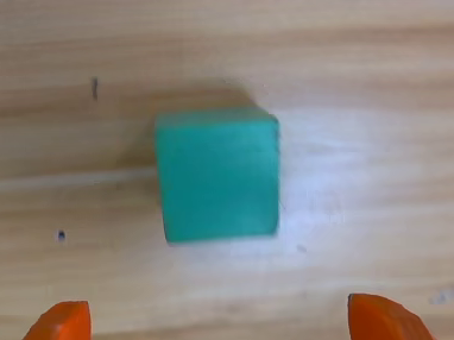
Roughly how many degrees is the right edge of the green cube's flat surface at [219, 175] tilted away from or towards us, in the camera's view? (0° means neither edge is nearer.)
Away from us by 4°.
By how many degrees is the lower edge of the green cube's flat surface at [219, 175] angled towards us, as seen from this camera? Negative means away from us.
-12
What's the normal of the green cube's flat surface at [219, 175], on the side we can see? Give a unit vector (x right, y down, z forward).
x=0.08, y=0.20, z=-0.98
